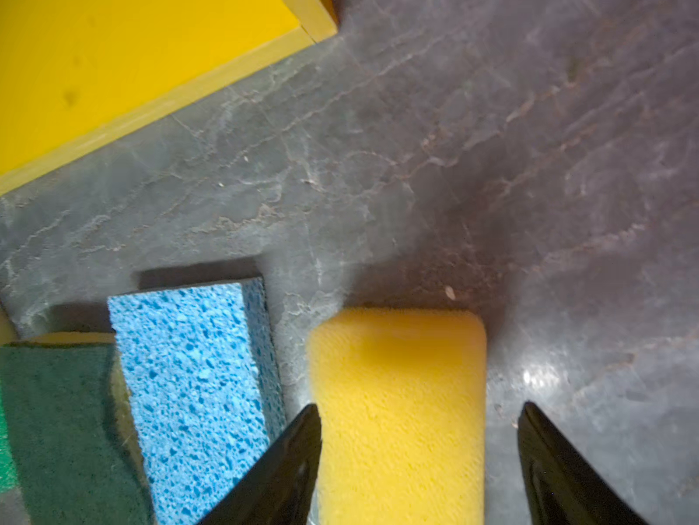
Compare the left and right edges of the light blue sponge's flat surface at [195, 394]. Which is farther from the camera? left
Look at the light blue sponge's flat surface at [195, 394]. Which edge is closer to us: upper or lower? upper
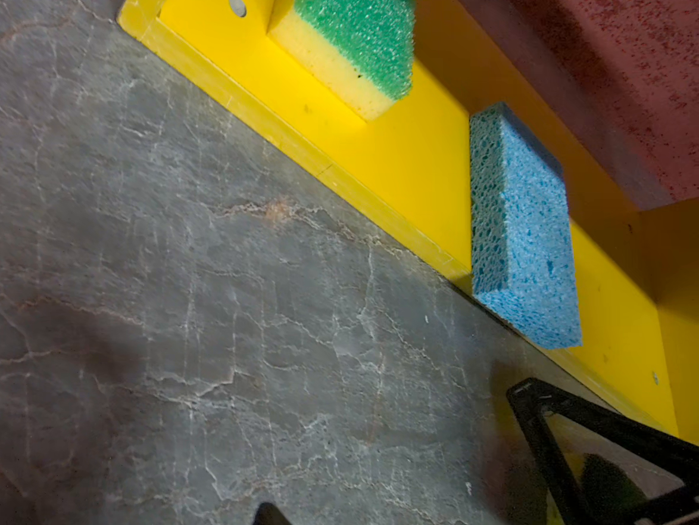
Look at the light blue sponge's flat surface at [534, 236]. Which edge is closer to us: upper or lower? lower
